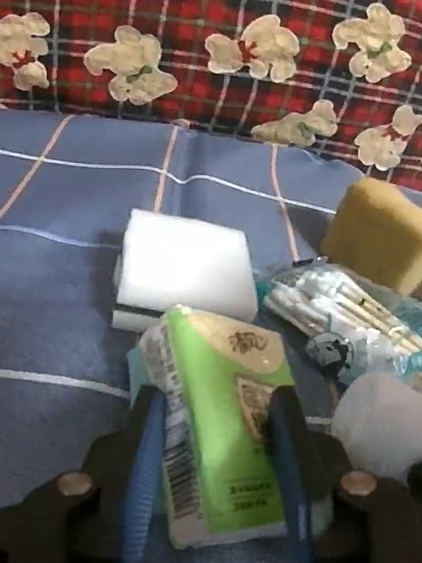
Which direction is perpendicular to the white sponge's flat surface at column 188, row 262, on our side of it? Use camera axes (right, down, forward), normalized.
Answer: (0.34, -0.66, -0.67)
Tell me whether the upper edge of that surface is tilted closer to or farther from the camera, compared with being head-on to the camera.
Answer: Farther
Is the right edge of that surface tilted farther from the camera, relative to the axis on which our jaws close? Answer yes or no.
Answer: Yes
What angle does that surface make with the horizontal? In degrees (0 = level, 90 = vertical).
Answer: 8 deg
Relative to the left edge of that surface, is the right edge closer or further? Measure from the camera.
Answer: Further
